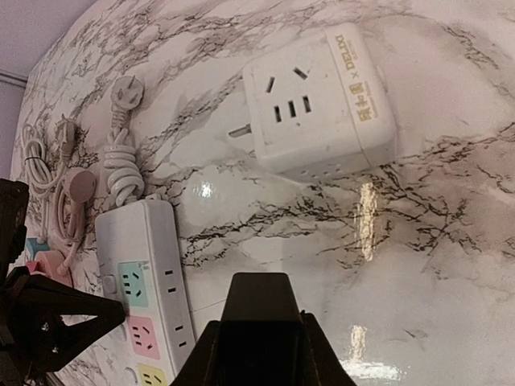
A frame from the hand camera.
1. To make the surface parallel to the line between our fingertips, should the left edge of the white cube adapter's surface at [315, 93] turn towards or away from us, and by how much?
Turn it towards us by 30 degrees.
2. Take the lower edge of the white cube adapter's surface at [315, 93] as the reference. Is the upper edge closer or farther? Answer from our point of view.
Farther.
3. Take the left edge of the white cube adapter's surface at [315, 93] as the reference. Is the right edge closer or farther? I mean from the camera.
Closer.
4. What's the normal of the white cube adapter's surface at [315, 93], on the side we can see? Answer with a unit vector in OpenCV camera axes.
[-0.48, -0.07, -0.88]
